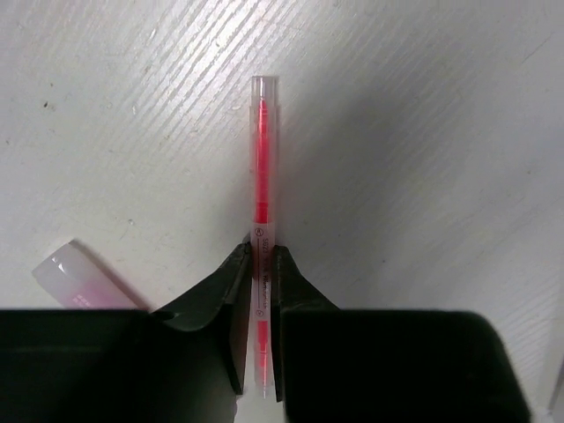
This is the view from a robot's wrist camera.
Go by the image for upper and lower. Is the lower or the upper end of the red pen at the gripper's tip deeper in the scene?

lower

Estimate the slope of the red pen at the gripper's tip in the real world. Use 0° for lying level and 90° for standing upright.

1°

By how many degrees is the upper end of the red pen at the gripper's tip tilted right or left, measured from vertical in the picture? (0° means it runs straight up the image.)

0°

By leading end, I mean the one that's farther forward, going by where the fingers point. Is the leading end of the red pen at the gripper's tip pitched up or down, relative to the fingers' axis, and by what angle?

62° up

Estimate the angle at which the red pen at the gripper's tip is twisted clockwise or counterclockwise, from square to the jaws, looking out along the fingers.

2° clockwise

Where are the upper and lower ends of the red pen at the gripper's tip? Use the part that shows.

(264, 76) and (261, 397)

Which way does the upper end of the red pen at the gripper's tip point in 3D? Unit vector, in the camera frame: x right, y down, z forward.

[0.03, -0.92, -0.38]

